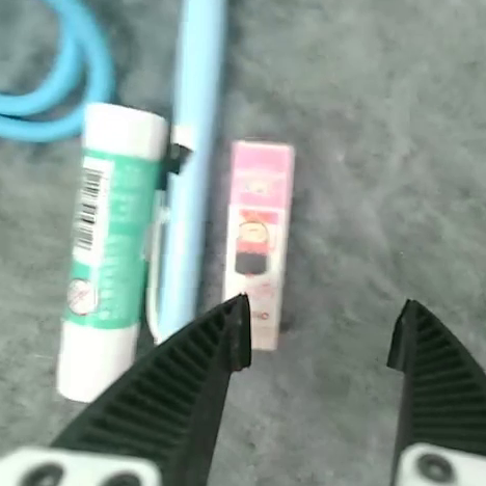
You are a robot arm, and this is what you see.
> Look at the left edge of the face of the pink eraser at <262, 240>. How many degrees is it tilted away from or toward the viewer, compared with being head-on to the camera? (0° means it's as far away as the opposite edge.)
Away by 1°.
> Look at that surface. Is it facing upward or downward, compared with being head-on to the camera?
Down.
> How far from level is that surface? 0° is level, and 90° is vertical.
2°.
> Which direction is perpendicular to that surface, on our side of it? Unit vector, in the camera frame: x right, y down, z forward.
x=-0.06, y=0.17, z=-0.98
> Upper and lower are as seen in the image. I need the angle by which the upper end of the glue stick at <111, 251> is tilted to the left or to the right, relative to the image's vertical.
Right by 7°.
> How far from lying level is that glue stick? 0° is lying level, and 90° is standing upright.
3°.
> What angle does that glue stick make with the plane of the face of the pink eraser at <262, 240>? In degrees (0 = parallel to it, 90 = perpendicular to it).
5°.
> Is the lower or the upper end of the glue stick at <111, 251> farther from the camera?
Lower.
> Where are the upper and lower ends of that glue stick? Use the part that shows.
<128, 107> and <93, 401>
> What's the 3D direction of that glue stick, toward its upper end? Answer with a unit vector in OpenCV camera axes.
x=0.14, y=-0.99, z=-0.10
